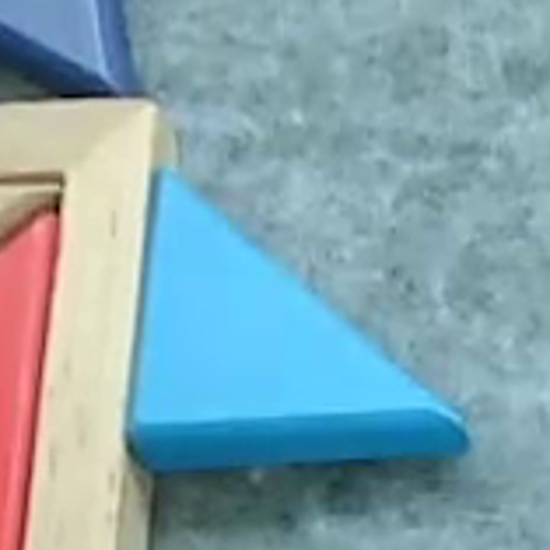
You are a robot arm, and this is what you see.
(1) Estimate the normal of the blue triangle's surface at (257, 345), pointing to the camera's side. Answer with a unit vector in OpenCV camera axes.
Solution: (-0.26, -0.53, -0.81)
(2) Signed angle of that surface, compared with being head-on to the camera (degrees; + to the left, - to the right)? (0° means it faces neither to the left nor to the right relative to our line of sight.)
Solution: 18
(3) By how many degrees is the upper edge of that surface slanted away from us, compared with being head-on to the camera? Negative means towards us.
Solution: 31
